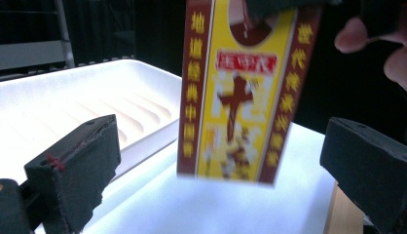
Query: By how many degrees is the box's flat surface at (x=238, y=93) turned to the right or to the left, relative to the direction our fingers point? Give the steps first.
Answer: Normal (right, down, forward): x=-0.14, y=0.37, z=-0.92
Fingers: x=-0.01, y=-0.30, z=0.95
Result: to the left by 9°
